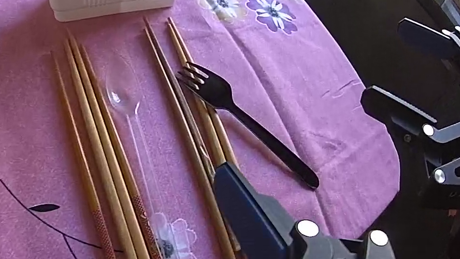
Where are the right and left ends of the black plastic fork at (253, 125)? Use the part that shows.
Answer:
(318, 187) and (182, 66)
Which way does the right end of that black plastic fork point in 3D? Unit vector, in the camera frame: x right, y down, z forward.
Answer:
x=0.76, y=0.64, z=0.13
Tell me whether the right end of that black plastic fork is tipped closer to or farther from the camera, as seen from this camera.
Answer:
farther
